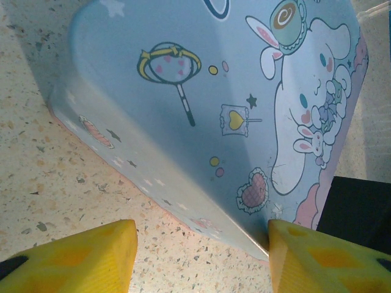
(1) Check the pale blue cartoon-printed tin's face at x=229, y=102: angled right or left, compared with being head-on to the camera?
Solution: Right
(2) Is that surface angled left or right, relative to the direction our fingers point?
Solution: Right
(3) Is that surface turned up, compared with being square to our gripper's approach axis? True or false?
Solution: True
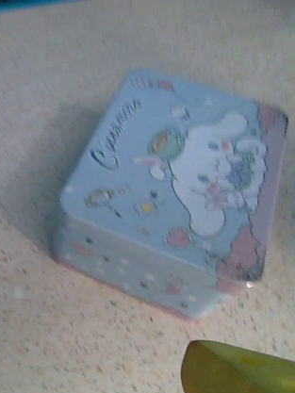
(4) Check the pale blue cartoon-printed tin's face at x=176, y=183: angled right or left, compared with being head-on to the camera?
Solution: Right
